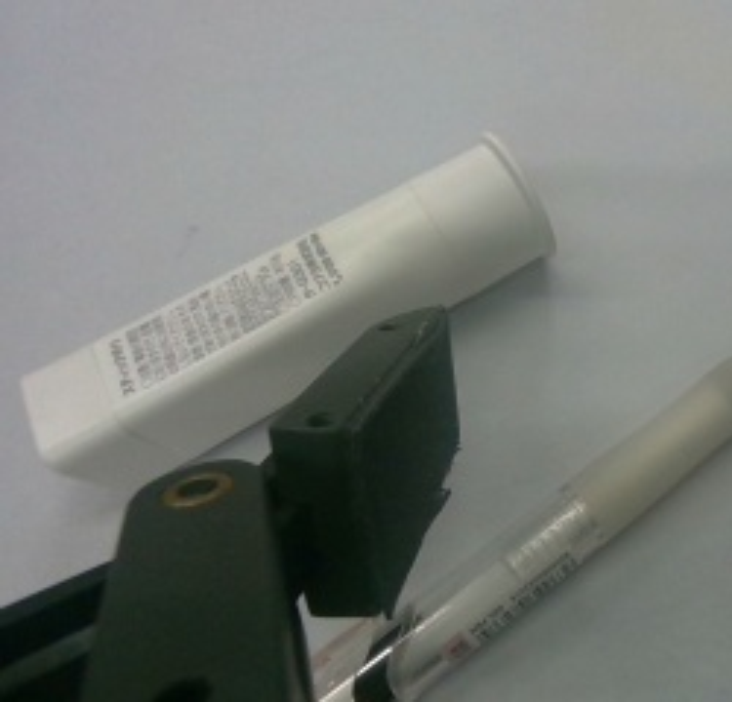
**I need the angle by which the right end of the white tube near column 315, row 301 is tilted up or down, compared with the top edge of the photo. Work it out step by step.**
Ends: right column 527, row 181; left column 41, row 456
Result: 30 degrees up

